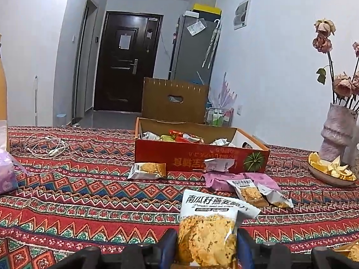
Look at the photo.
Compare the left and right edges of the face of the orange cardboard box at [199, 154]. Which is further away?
right
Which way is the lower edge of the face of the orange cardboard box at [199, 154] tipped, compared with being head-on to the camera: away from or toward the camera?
away
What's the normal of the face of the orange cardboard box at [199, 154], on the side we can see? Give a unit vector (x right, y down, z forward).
x=0.15, y=0.30, z=-0.94
